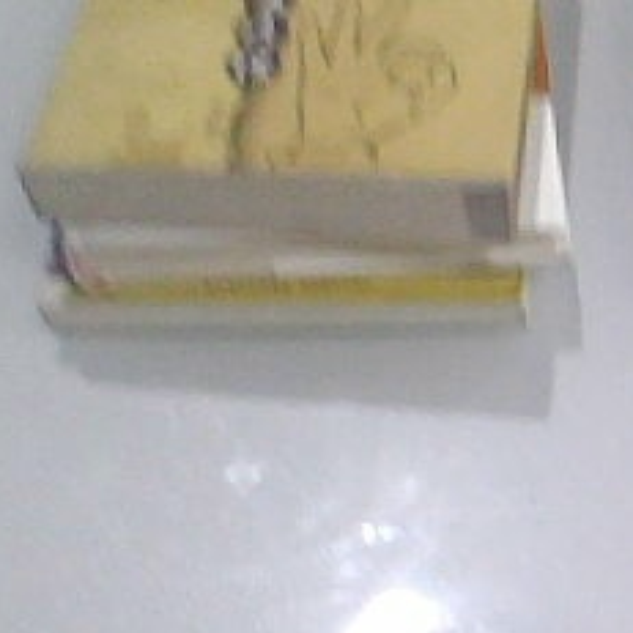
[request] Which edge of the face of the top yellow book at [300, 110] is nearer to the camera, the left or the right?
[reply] right
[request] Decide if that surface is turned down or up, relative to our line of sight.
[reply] up
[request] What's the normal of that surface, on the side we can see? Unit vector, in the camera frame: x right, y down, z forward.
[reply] (-0.19, -0.65, -0.73)
